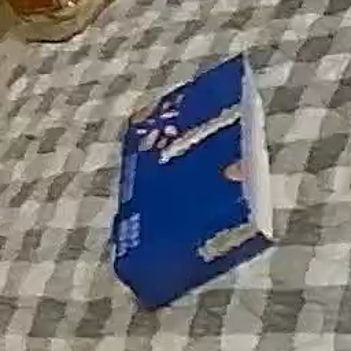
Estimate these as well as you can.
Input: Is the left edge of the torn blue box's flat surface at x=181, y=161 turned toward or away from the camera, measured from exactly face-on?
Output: Away
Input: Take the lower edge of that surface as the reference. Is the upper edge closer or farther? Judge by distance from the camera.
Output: Farther
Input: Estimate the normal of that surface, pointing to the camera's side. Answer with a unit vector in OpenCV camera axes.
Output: (-0.54, -0.66, -0.52)
